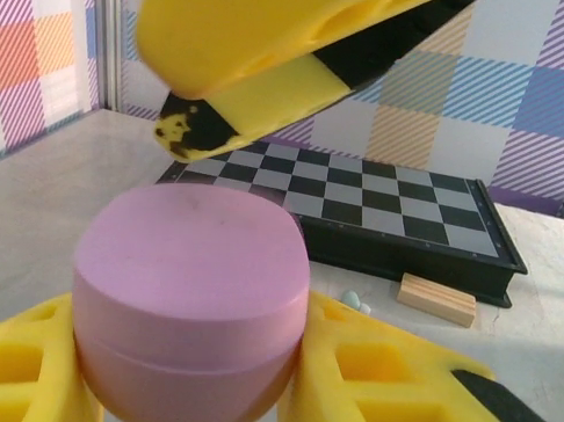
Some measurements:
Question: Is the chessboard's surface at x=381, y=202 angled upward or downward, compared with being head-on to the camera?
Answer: upward

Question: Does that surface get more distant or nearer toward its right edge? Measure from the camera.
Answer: more distant

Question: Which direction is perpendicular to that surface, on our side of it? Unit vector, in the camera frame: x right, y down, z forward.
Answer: [0.15, -0.84, -0.52]

